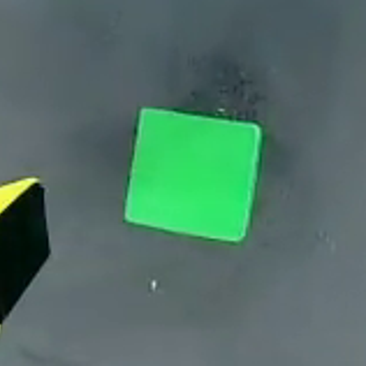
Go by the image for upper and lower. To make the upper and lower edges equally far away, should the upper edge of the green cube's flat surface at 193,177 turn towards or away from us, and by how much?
turn it 4° away from us
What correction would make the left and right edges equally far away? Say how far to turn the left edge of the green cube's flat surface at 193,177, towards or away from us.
turn it 9° towards us
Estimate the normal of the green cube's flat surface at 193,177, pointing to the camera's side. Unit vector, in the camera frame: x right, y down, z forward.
[-0.17, 0.08, -0.98]
